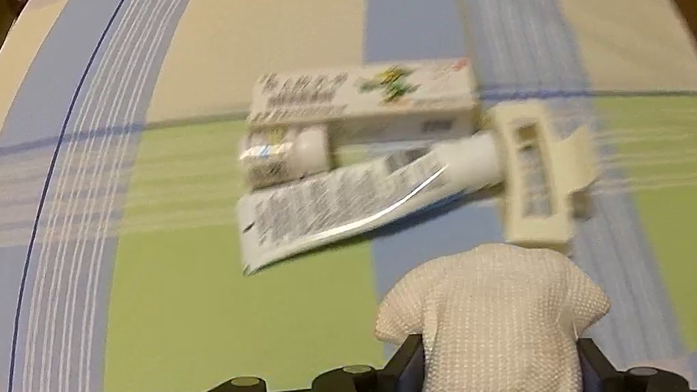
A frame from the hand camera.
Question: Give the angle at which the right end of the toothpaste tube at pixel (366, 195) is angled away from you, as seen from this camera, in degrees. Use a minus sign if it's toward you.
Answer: -7

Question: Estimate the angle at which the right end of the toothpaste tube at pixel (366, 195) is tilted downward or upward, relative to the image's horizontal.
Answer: Up by 18°.

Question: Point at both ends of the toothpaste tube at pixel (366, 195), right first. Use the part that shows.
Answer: (500, 152) and (233, 241)

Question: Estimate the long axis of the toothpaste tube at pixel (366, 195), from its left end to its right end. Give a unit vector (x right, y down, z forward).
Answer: [0.94, -0.31, -0.15]

